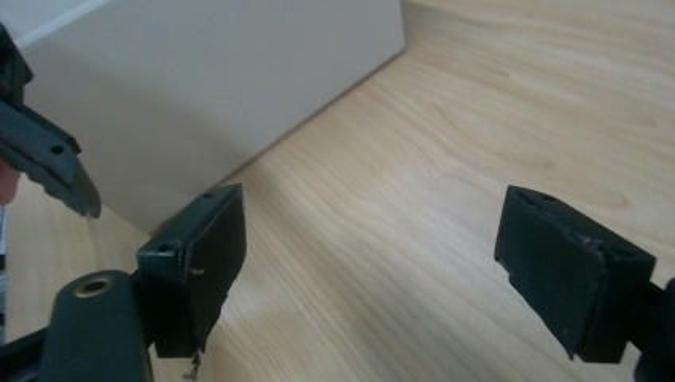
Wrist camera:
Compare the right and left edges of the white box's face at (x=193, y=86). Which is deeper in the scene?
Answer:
right
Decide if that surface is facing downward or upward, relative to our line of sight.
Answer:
down
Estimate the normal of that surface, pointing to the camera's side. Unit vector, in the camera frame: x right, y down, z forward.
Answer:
(0.59, 0.53, -0.60)
